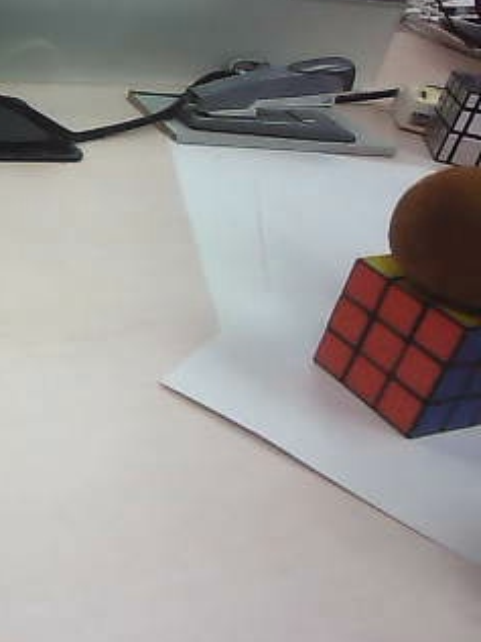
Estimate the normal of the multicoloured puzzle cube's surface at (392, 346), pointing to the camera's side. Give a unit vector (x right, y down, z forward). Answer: [-0.73, 0.12, -0.68]
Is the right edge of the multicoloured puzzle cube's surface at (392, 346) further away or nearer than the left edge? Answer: Nearer
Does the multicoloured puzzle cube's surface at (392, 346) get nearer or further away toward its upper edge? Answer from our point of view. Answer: Nearer
